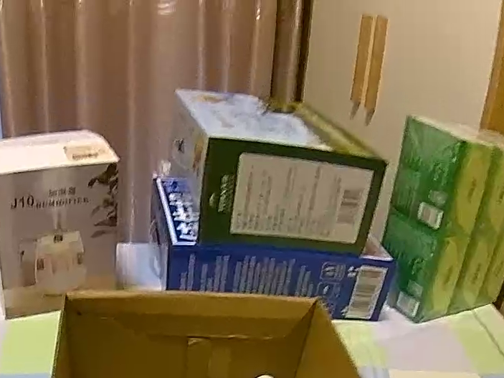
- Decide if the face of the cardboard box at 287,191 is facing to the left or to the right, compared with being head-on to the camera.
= right
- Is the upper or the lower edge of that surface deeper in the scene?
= lower
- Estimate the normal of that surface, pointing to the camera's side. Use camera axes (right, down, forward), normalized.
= [0.24, 0.36, -0.90]
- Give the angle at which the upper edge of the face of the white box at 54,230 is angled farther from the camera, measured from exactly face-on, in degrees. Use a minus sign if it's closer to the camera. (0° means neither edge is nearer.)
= -24
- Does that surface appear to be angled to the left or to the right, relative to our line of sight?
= right
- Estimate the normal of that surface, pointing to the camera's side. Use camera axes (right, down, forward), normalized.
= [0.47, 0.36, -0.81]
